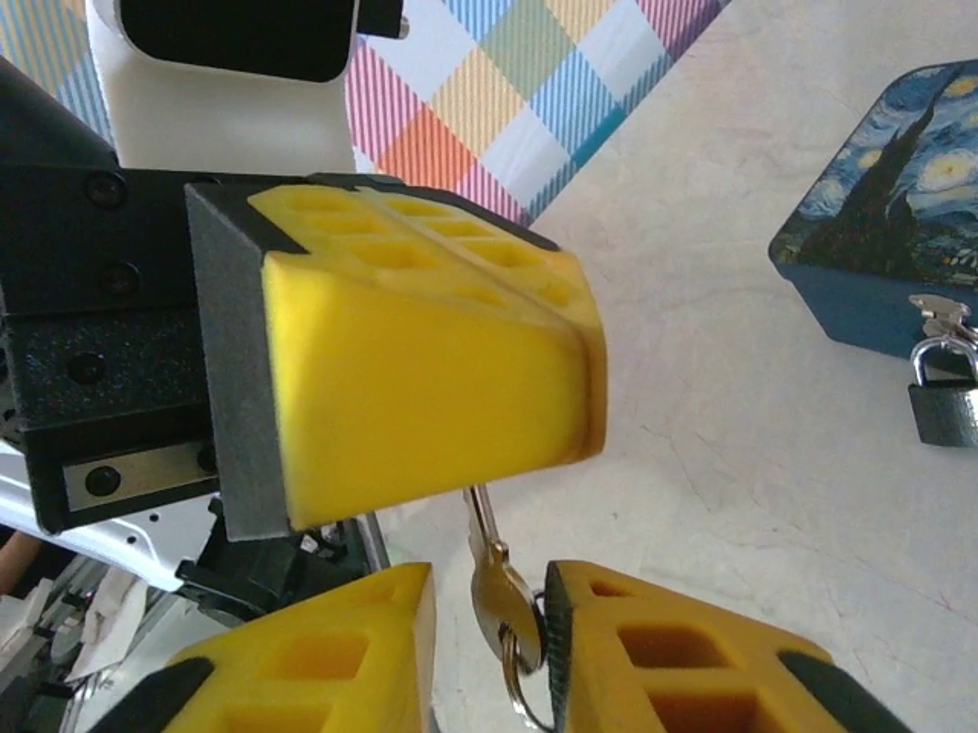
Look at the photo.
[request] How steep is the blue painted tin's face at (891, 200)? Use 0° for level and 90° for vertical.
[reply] 1°
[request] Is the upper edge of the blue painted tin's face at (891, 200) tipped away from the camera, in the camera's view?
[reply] Yes
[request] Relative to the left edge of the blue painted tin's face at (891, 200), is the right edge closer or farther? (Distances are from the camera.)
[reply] Closer
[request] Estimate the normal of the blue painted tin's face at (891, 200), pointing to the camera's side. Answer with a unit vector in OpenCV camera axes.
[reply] x=-0.67, y=-0.54, z=-0.51
